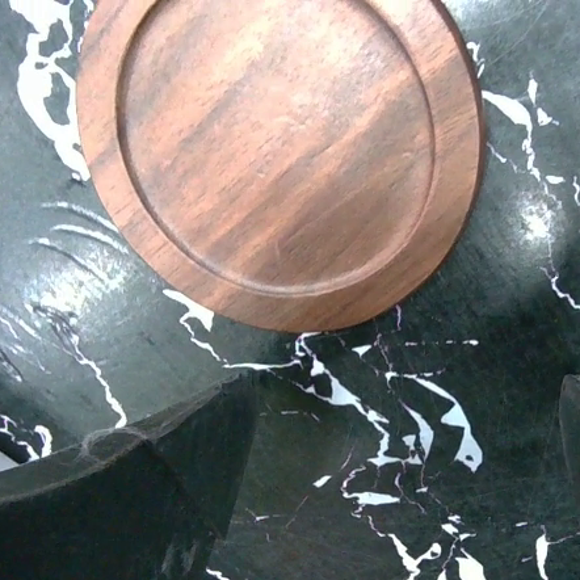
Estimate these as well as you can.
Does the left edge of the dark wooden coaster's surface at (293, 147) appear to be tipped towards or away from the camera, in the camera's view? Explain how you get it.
Normal (right, down, forward): (-0.27, 0.35, -0.90)
Result: away from the camera
